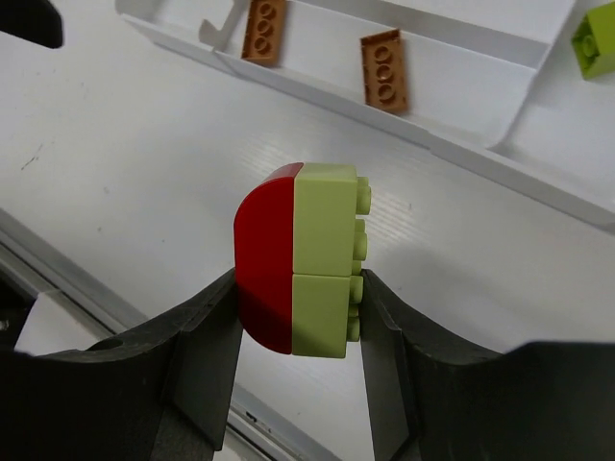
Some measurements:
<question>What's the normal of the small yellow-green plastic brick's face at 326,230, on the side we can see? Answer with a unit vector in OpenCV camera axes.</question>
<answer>(-0.09, 0.28, -0.96)</answer>
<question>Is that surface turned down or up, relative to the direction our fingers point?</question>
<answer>up</answer>
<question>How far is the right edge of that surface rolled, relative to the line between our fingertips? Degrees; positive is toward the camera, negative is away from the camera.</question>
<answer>4</answer>
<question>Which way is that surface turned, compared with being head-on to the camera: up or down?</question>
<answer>down</answer>
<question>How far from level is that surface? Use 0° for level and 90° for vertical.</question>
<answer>26°</answer>
